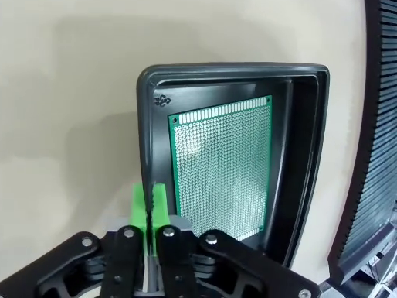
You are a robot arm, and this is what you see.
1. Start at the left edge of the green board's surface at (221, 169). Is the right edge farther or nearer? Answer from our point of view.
farther
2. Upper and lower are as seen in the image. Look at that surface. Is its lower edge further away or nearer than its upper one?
further away
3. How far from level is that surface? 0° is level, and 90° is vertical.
2 deg
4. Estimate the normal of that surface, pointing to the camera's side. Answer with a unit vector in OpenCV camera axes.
[0.44, 0.32, -0.84]
